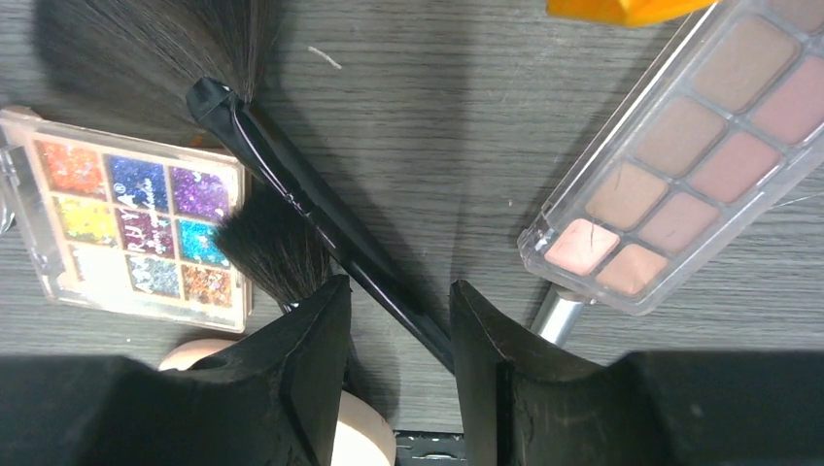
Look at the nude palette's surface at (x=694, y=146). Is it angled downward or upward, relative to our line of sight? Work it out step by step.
Normal (right, down, forward): x=-0.03, y=0.53, z=-0.85
Result: down
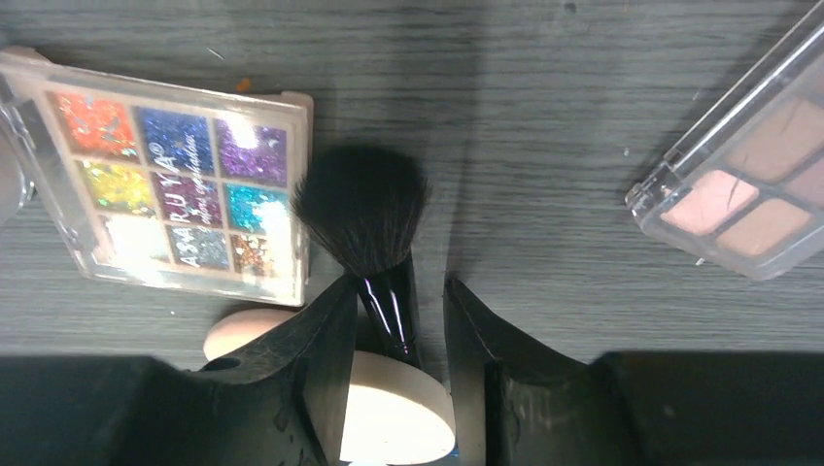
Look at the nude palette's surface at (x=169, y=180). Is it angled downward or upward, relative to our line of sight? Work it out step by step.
Normal (right, down, forward): x=-0.01, y=0.67, z=-0.75
Result: down
